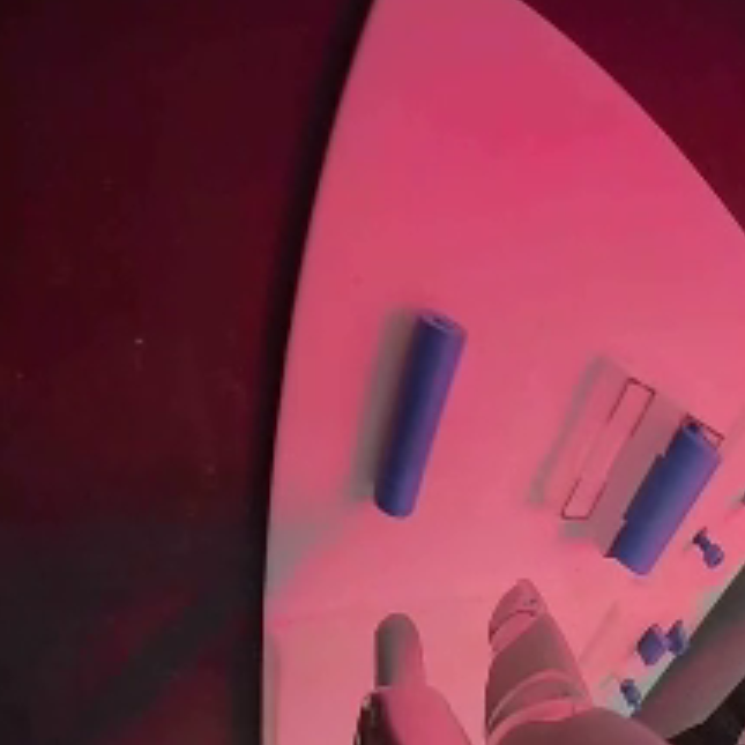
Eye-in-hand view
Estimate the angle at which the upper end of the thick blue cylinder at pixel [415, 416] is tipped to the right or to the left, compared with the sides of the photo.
15 degrees right
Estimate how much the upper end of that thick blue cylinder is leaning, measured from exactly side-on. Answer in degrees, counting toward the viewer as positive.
19
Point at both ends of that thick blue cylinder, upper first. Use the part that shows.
[444, 317] and [390, 514]
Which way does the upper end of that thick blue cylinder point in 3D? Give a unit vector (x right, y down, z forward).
(0.25, -0.93, -0.28)
